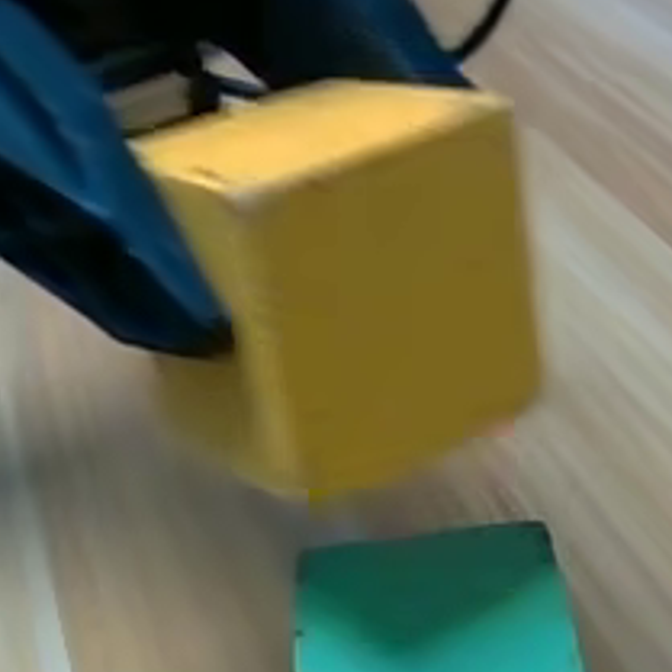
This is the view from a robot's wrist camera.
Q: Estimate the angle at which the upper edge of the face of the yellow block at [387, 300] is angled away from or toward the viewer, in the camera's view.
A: 10° toward
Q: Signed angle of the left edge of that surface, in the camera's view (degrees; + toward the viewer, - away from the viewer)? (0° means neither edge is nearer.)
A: 30
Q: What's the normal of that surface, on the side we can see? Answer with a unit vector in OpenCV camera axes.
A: [0.45, 0.17, -0.87]
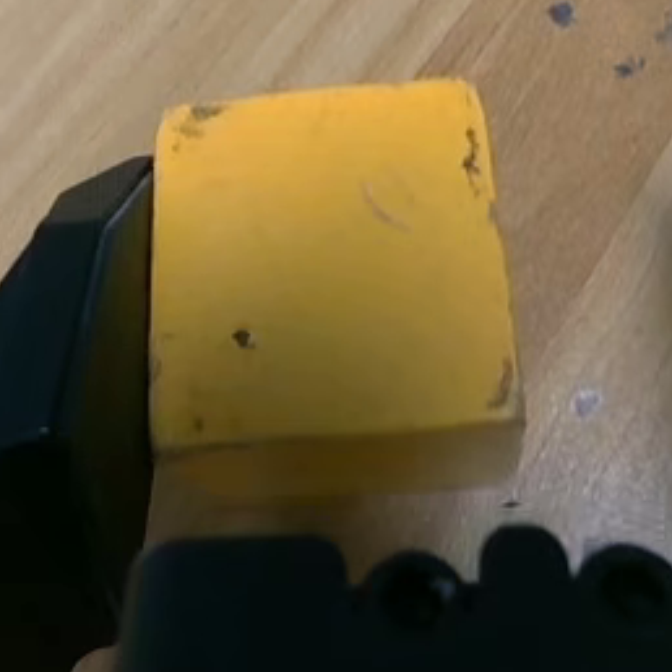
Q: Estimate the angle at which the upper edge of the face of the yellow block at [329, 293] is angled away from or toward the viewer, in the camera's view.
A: 19° away
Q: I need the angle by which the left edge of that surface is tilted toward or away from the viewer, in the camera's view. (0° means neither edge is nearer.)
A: 5° away
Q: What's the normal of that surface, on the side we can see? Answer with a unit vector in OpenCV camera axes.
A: [-0.08, -0.29, -0.96]
